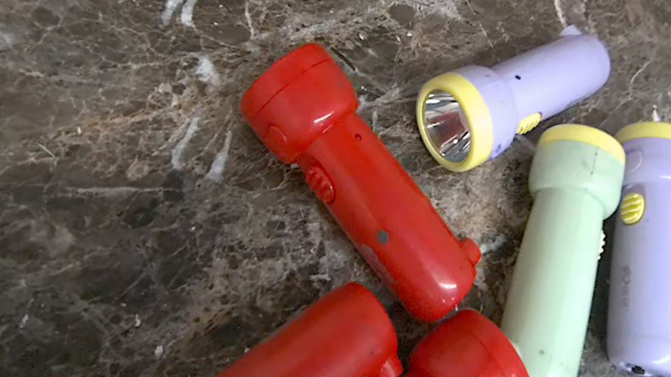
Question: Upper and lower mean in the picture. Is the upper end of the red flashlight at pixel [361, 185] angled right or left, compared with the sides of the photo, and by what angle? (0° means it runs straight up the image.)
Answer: 37° left

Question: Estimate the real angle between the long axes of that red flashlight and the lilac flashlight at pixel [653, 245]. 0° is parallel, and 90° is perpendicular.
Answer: 59°

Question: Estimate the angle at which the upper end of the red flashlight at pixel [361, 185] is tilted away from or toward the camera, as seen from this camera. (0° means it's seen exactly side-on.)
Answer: 2° toward

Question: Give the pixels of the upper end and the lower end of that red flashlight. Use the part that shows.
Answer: [271, 66] and [454, 307]

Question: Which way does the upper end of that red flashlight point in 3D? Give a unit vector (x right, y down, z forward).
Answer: (-0.63, -0.78, -0.01)

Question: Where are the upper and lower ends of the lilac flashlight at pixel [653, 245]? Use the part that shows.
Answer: [662, 122] and [643, 376]

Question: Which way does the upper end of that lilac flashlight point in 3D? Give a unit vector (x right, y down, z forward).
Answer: (0.31, -0.92, 0.25)

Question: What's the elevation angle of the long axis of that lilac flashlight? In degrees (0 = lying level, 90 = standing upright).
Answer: 6°

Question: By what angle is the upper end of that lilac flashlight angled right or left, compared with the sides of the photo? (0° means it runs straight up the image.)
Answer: 4° right

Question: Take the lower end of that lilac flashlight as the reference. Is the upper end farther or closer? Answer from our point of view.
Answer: farther

